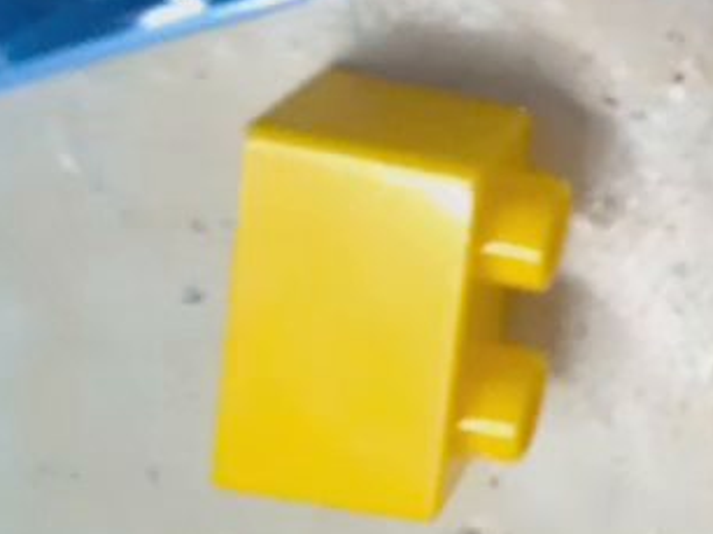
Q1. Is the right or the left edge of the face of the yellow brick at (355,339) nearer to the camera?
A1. right

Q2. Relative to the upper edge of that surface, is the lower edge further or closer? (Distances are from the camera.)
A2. further

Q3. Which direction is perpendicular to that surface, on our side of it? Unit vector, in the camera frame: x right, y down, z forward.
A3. x=-0.34, y=0.41, z=-0.85

